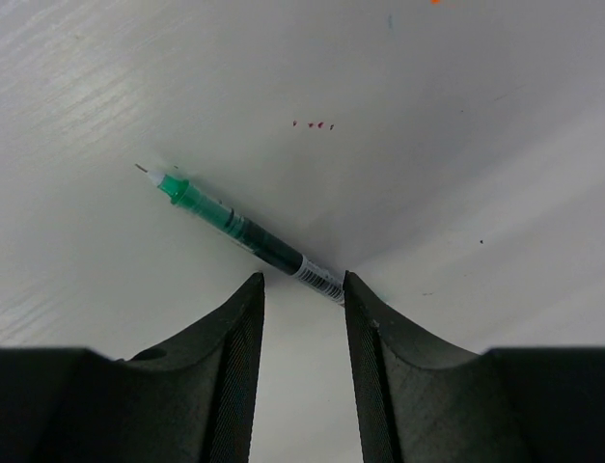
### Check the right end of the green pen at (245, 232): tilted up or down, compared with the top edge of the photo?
Down

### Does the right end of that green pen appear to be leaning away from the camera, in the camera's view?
Yes

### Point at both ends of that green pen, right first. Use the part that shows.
(347, 296) and (136, 163)

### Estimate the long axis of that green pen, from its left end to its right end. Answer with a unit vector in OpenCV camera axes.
(0.68, 0.48, 0.55)

